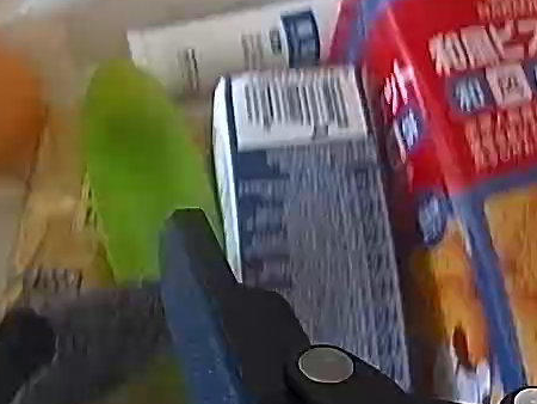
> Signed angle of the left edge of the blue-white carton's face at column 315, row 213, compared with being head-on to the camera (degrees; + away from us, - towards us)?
-9
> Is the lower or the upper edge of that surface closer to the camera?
Lower
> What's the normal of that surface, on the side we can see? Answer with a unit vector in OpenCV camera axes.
x=0.09, y=-0.37, z=-0.93
